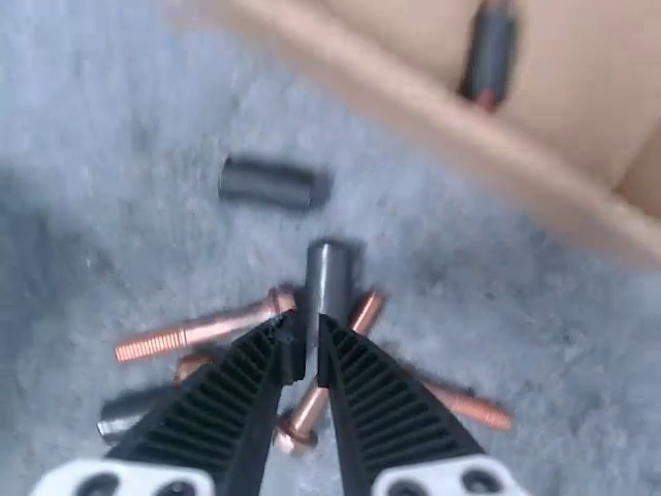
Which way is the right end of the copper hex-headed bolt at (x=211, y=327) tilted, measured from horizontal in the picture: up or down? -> Up.
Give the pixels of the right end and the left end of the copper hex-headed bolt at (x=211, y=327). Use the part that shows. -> (x=296, y=302) and (x=115, y=355)
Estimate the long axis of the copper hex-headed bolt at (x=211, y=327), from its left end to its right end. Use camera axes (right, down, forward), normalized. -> (0.96, -0.28, -0.04)
